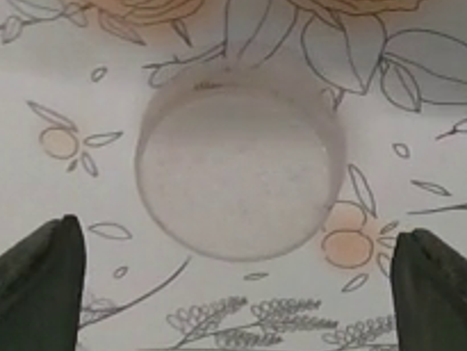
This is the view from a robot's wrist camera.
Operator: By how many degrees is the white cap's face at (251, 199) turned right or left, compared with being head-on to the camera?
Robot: 12° left
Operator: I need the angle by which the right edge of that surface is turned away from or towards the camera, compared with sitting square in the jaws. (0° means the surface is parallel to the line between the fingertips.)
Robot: 11° towards the camera
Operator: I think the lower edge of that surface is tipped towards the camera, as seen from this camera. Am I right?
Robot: No
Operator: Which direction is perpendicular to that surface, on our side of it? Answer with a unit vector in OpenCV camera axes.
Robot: [-0.21, 0.40, -0.89]
